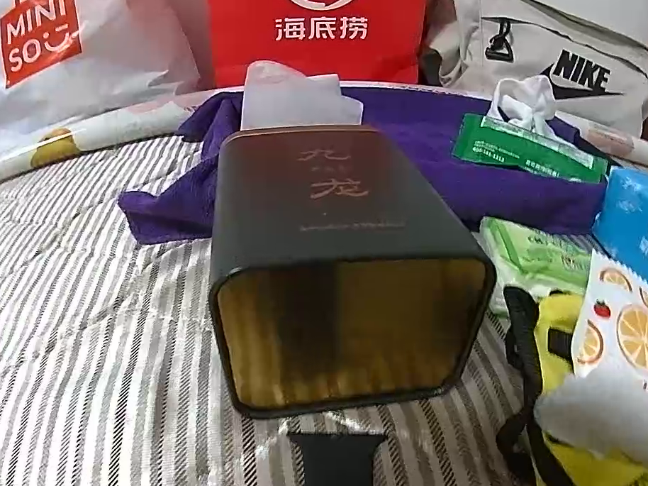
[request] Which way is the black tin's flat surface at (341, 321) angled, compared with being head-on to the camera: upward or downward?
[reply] Downward.
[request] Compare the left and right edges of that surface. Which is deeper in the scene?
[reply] The right edge.
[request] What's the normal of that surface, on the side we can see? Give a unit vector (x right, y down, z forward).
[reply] [0.17, 0.52, -0.84]
